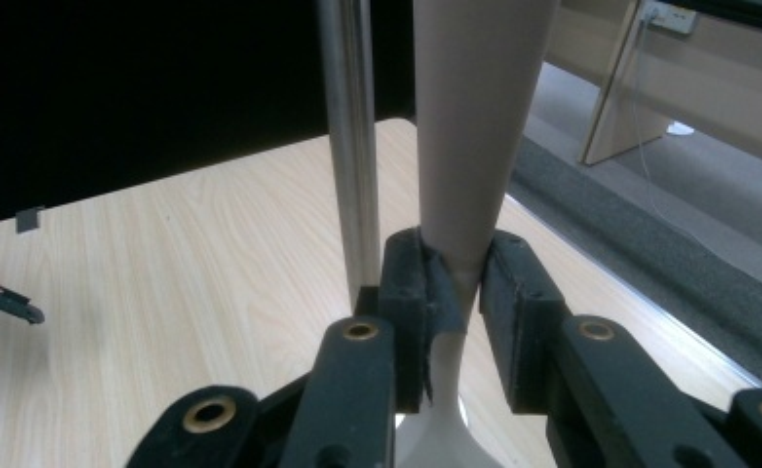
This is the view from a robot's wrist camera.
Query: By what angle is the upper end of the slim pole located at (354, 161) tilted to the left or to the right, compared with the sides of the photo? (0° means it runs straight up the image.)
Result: 4° to the left
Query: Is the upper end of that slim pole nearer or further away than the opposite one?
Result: nearer
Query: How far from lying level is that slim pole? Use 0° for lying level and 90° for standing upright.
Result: 88°
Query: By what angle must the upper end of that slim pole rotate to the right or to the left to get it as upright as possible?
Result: turn it 1° to the right
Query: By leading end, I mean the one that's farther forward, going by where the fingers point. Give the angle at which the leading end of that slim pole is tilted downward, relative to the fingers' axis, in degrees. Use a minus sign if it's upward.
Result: 67
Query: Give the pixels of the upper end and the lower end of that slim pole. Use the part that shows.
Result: (343, 0) and (365, 304)
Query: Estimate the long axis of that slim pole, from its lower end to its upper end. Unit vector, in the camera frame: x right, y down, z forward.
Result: (-0.02, -0.76, -0.65)
